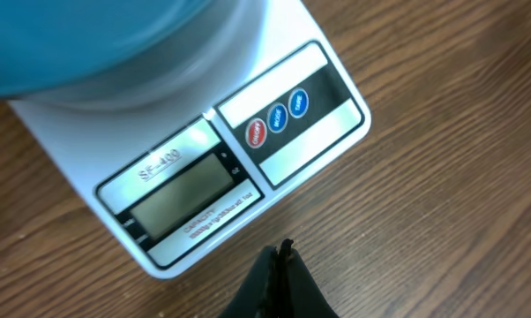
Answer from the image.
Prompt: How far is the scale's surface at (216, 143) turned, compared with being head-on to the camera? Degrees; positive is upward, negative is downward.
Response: -1

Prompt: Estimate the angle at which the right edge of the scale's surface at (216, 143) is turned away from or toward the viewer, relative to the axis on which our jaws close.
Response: 11° away.

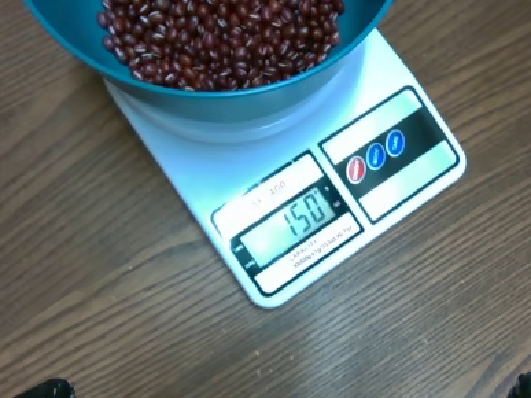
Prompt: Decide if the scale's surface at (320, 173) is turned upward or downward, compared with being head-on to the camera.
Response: Up.

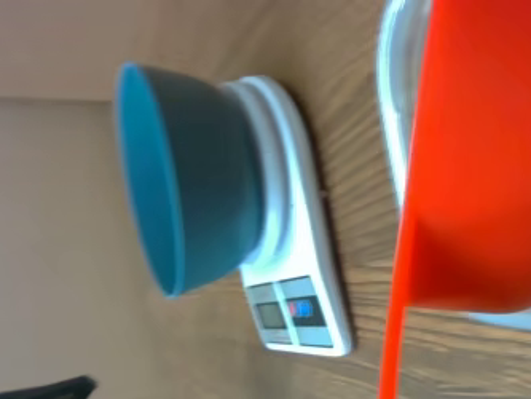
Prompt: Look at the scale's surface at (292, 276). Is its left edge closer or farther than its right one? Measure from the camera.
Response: Farther.

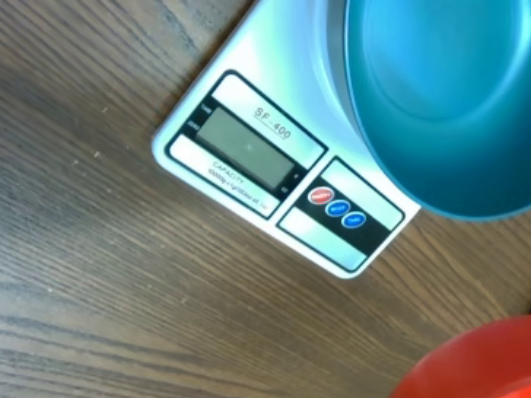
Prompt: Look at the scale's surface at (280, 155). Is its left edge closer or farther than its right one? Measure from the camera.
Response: Closer.

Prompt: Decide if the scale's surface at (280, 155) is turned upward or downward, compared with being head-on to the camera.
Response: Down.

